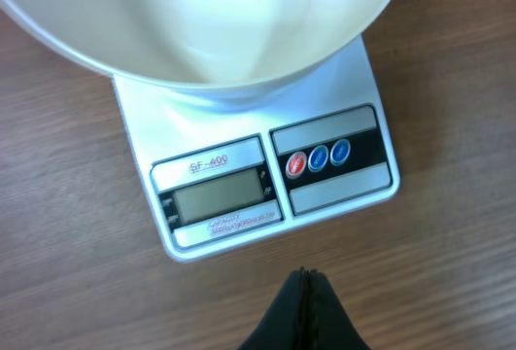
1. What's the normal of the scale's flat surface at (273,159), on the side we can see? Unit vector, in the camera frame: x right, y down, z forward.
(-0.04, 0.06, -1.00)
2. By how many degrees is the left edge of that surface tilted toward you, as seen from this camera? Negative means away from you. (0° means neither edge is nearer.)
0
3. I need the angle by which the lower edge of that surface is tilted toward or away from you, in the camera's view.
0 deg
